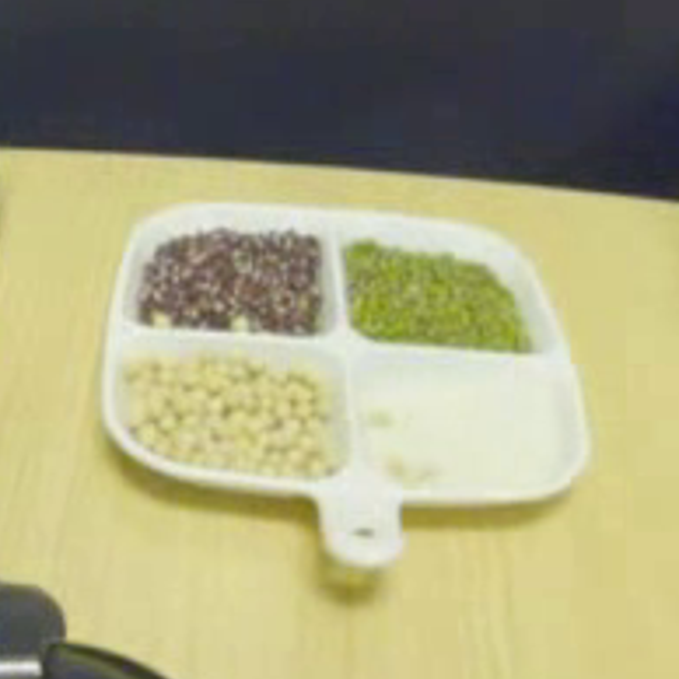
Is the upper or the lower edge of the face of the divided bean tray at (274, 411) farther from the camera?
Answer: The upper edge.
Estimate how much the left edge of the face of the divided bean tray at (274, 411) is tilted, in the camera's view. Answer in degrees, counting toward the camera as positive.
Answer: 9
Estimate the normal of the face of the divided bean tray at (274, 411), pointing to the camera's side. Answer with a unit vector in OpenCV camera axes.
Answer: x=0.15, y=-0.75, z=-0.65
